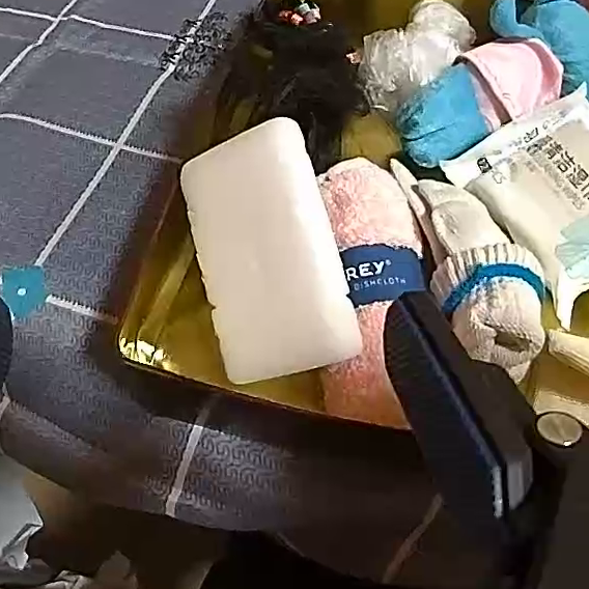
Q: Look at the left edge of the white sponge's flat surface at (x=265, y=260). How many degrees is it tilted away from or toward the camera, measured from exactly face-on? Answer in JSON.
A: {"direction": "away", "degrees": 31}
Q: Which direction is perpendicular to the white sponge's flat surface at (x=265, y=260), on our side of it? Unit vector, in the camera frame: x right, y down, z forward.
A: x=-0.47, y=0.05, z=-0.88
